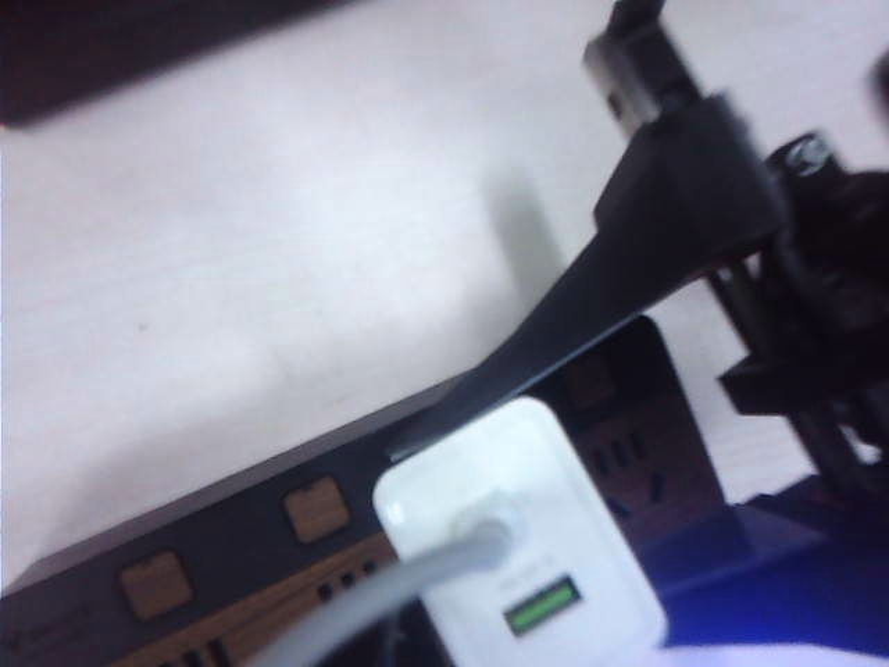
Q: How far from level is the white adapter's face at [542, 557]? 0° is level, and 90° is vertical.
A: 11 degrees
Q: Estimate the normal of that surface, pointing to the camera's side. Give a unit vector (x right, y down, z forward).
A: (0.05, -0.11, -0.99)
